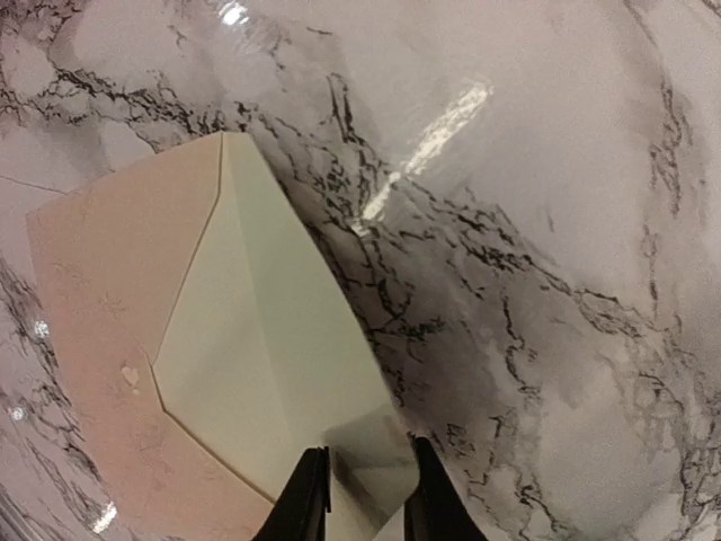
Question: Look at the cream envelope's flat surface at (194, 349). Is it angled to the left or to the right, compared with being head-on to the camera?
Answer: Left

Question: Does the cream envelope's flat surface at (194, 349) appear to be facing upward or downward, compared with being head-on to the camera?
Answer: Down

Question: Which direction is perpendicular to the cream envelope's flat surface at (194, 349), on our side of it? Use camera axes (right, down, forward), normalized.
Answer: [-0.18, 0.15, -0.97]

